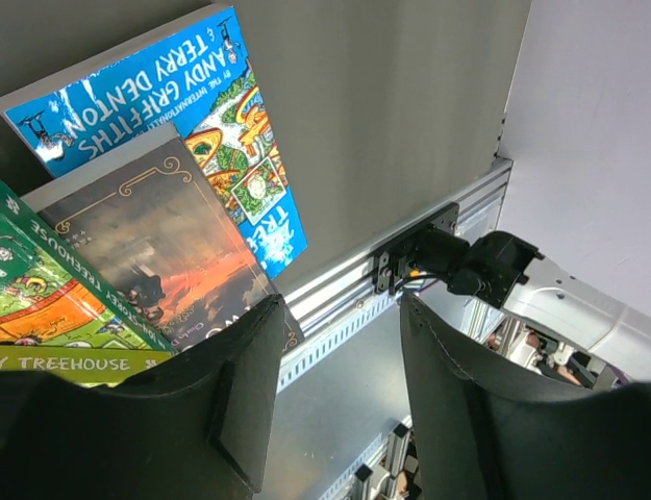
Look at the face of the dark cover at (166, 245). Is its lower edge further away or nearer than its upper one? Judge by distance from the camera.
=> further away
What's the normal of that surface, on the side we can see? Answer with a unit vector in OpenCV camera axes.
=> (0.49, 0.57, -0.66)
